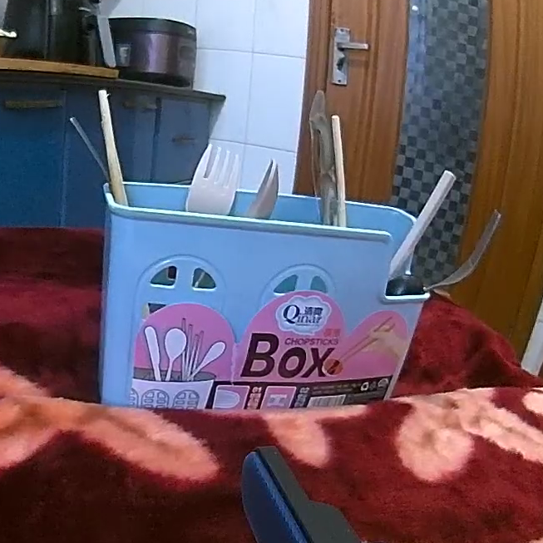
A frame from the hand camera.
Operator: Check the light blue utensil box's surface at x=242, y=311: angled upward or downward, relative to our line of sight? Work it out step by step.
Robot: Normal (right, down, forward): x=0.30, y=0.35, z=-0.89
Result: Down.
